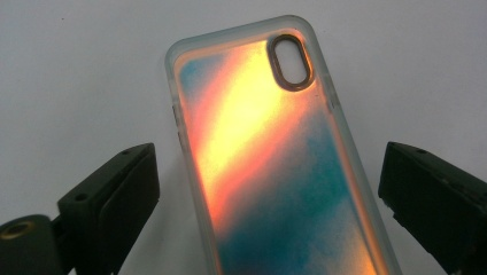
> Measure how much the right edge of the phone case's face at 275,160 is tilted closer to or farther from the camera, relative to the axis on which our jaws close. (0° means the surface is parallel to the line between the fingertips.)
1° farther.
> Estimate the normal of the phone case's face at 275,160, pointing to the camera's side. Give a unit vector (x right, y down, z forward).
(0.01, -0.23, -0.97)
